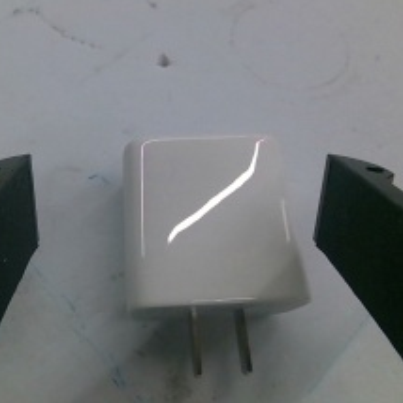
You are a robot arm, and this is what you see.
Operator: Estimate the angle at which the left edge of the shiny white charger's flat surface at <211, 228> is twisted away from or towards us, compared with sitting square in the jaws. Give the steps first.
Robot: Normal (right, down, forward): x=0.15, y=-0.37, z=-0.92
Line between the fingertips: x=0.99, y=0.00, z=0.14
Result: Towards us by 1°.
